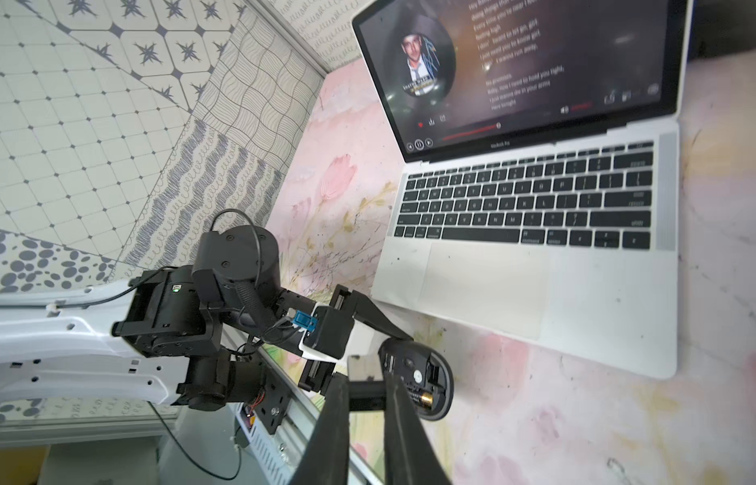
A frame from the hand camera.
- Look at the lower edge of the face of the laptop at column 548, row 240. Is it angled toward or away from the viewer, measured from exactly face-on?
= Toward the viewer.
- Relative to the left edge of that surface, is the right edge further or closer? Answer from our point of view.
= Closer.
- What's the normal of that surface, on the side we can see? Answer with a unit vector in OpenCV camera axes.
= x=-0.62, y=-0.34, z=-0.71
